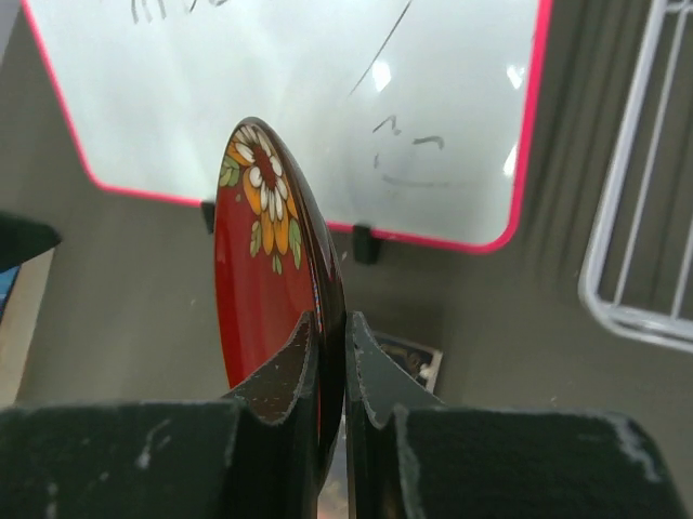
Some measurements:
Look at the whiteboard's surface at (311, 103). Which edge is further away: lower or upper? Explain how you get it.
Normal (right, down, forward): [-0.45, 0.46, -0.77]
Result: Lower
